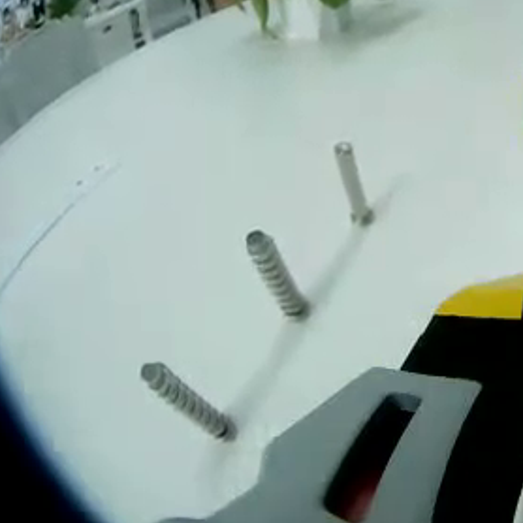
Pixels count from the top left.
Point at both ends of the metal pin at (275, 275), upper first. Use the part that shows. (252, 231) and (301, 318)
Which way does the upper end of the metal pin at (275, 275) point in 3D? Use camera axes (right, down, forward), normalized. (-0.37, -0.66, -0.65)
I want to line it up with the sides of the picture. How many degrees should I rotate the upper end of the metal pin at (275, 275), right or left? turn it 30° right
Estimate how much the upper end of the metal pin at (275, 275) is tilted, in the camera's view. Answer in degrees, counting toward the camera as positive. 44
